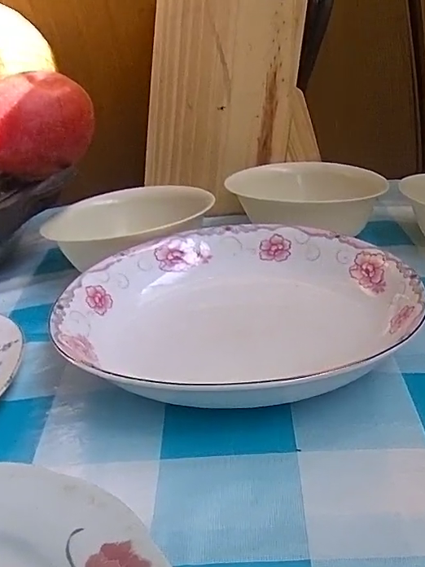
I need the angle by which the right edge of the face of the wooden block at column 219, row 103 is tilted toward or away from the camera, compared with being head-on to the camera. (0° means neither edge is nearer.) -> toward by 1 degree
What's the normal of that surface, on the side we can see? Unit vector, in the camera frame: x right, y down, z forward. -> (-0.03, 0.40, -0.92)
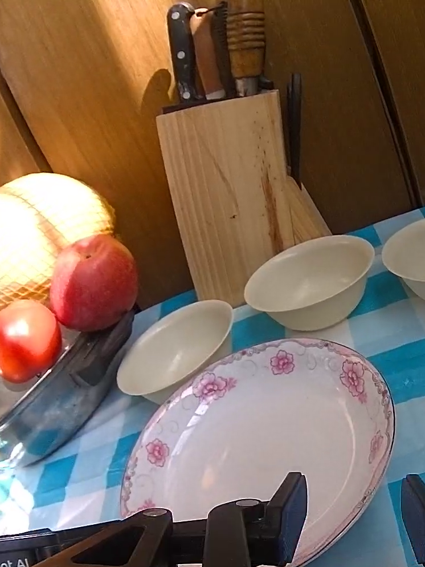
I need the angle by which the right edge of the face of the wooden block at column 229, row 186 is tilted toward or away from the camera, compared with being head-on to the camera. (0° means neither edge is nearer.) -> toward by 7 degrees
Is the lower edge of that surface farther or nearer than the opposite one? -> farther
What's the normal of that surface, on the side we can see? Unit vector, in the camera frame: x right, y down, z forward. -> (-0.14, 0.47, -0.87)
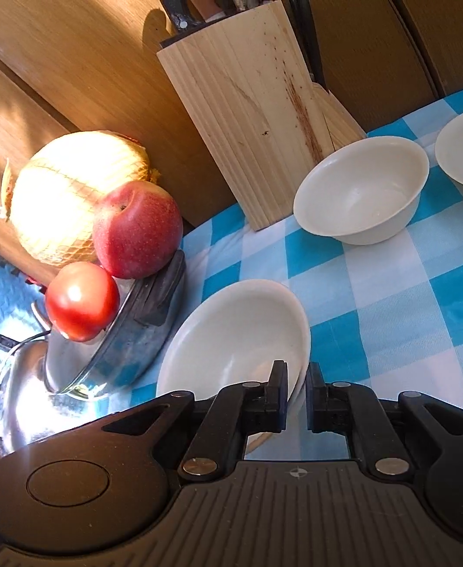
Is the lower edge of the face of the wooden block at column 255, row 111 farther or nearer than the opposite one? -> farther
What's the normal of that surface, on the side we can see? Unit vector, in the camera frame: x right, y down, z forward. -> (-0.08, 0.76, -0.64)
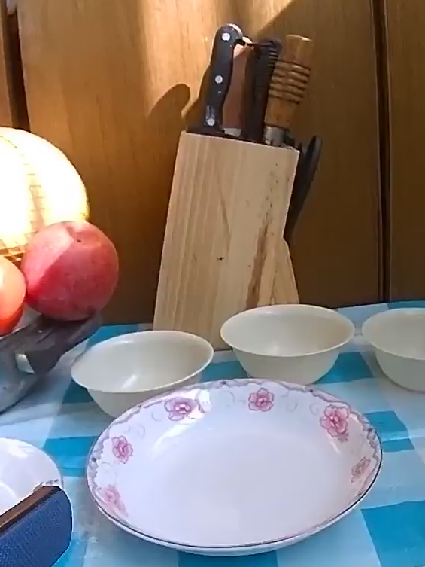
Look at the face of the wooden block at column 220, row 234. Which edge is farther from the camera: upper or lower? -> lower
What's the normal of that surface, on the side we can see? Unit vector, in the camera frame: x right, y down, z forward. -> (-0.01, 0.29, -0.96)
